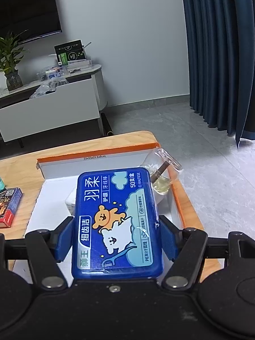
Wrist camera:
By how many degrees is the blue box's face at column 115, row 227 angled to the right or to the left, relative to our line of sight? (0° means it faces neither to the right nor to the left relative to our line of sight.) left by 5 degrees
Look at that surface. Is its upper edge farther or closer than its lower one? farther
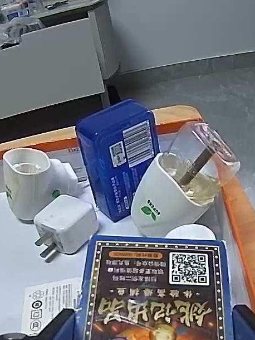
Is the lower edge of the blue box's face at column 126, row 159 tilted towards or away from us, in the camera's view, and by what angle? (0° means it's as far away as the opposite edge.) away by 25 degrees
